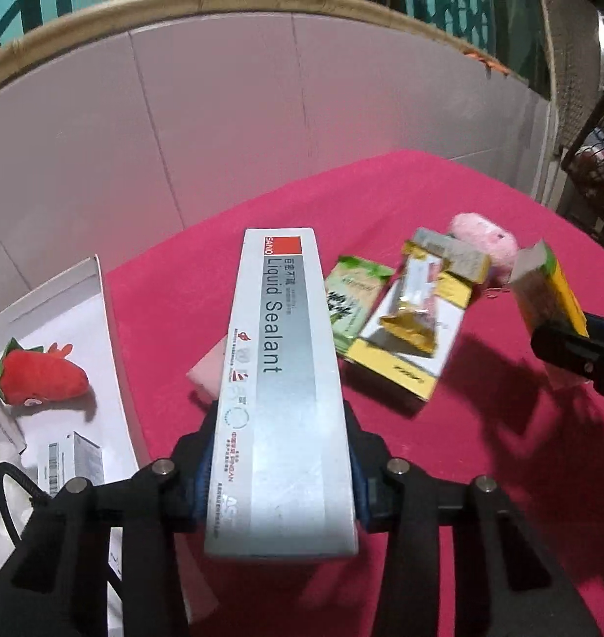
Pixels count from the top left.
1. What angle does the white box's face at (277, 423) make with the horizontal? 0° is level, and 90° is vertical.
7°
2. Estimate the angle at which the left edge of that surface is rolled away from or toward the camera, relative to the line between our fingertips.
2° away
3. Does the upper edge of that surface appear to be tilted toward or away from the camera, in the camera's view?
away
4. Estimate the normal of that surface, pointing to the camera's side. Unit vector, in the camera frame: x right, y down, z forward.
[0.03, -0.71, -0.70]
